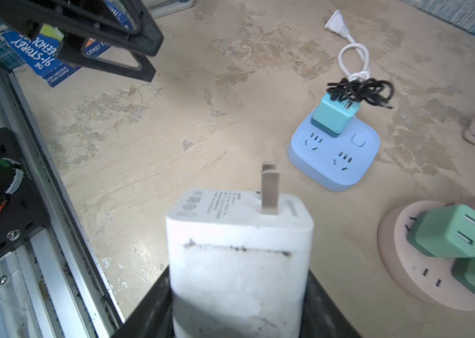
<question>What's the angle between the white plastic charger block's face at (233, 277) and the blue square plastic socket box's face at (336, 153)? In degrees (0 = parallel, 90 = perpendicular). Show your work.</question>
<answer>Normal (right, down, forward): x=-0.05, y=0.20, z=-0.98
Other normal: x=-0.04, y=-0.37, z=-0.93
Result: 33 degrees</answer>
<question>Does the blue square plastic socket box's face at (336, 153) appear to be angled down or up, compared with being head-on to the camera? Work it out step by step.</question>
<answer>Normal (right, down, forward): x=-0.04, y=-0.37, z=-0.93
Result: Up</answer>
